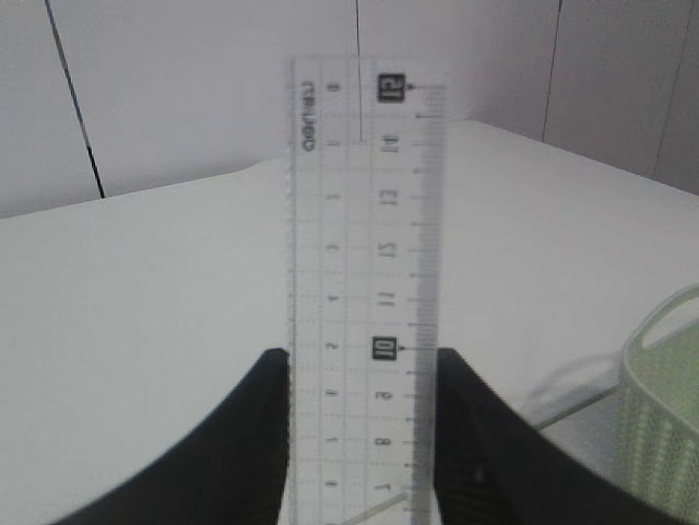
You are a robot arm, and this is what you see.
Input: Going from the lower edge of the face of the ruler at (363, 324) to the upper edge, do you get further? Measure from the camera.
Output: no
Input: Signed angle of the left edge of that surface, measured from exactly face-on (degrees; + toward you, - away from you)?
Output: -7
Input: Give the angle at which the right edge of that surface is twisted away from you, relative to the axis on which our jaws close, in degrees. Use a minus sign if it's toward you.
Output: -7
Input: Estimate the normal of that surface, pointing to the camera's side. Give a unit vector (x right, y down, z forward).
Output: [-0.13, 0.22, -0.97]
